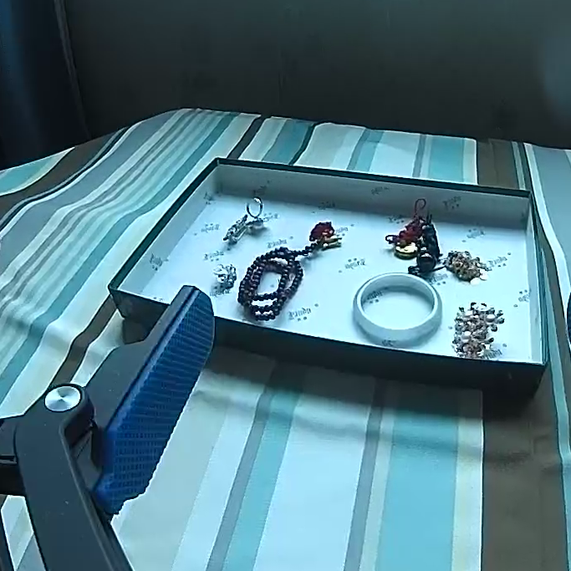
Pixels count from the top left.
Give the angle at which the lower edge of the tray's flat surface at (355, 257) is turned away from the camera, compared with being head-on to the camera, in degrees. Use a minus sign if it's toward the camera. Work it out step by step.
Normal (right, down, forward): [-0.11, -0.72, -0.68]
Result: -49

